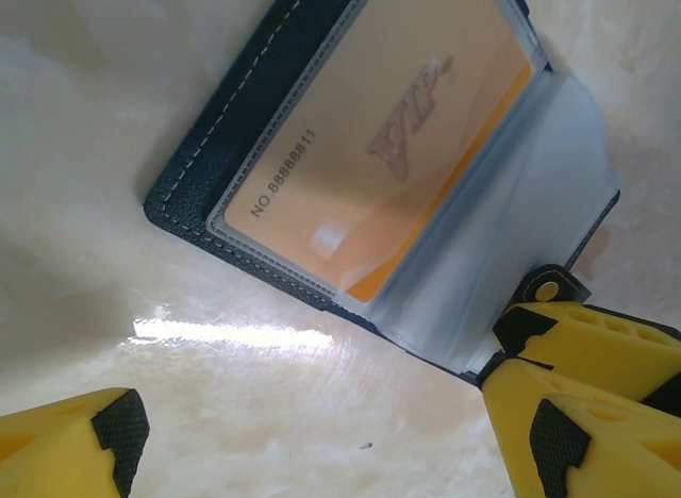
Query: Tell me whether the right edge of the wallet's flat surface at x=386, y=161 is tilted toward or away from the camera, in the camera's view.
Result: Away
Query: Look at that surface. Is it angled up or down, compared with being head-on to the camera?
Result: Down
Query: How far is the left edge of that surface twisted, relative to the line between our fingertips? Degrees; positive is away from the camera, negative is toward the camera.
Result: -24
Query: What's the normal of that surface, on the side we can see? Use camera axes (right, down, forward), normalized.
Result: (0.42, 0.31, -0.86)
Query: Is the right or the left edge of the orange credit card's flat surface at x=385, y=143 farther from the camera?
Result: Right
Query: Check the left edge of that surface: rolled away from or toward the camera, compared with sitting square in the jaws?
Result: Toward
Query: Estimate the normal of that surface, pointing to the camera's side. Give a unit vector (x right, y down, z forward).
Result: (0.44, 0.32, -0.84)
